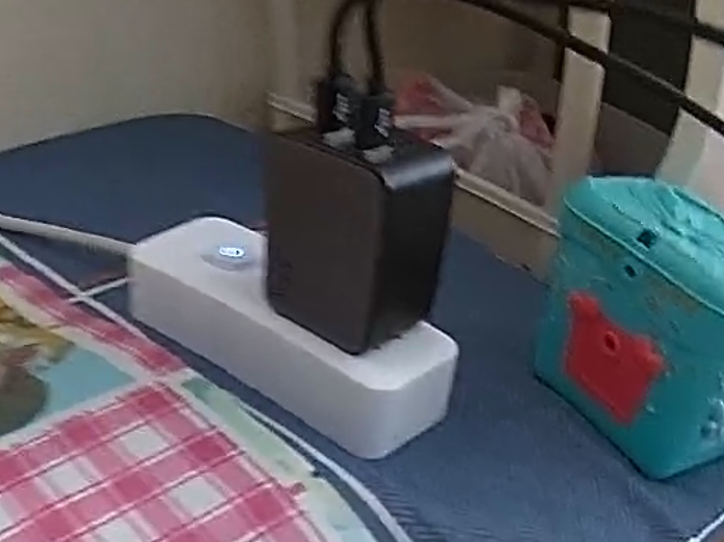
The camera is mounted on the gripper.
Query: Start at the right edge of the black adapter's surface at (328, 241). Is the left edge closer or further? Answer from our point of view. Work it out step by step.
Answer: Normal (right, down, forward): [-0.55, 0.34, -0.76]
Result: further
